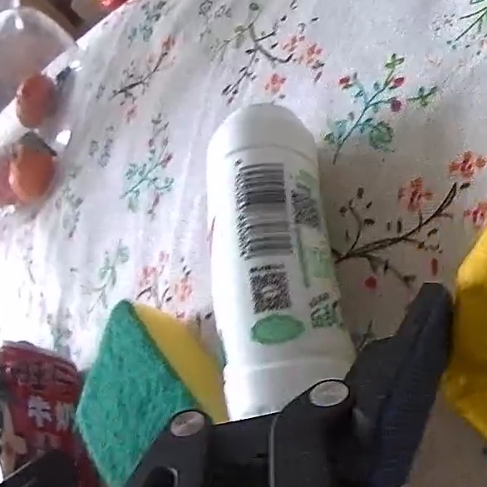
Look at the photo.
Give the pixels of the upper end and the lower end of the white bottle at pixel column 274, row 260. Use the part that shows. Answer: column 267, row 103 and column 299, row 415
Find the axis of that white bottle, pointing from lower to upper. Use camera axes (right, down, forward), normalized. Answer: [-0.04, -0.89, 0.45]
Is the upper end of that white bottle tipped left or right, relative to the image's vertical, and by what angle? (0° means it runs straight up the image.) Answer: 6° left
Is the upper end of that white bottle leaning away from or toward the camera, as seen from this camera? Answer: away
